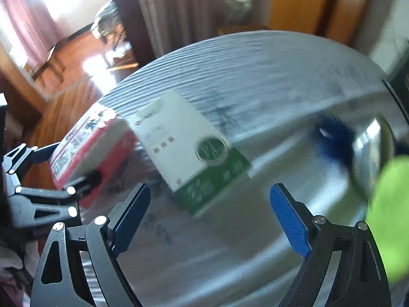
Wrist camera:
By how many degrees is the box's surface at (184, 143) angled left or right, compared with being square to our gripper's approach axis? Left by 5°.
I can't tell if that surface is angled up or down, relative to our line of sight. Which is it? Up.
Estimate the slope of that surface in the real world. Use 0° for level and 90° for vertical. 1°.
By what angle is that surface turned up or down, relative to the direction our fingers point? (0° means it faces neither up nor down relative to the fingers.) Up by 42°.
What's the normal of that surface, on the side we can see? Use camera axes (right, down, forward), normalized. [-0.09, -0.38, -0.92]
